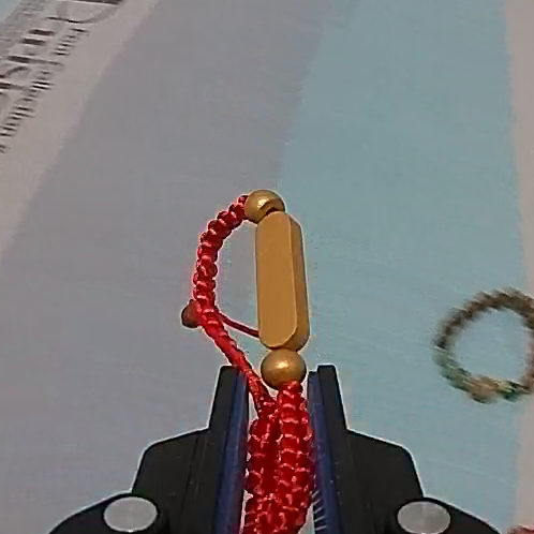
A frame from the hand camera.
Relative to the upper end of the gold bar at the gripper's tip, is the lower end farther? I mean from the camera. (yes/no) No.
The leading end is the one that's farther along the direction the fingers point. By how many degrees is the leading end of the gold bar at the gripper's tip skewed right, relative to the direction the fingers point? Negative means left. -4
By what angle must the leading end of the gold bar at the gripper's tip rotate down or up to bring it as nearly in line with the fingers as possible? Turn it 37 degrees down.
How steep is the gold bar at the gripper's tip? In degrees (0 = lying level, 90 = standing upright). 0 degrees.
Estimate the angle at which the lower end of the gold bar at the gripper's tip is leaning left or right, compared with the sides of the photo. 3 degrees right.
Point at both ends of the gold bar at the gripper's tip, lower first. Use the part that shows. <286, 350> and <278, 210>
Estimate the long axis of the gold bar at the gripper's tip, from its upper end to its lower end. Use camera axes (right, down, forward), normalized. x=0.04, y=0.82, z=-0.58
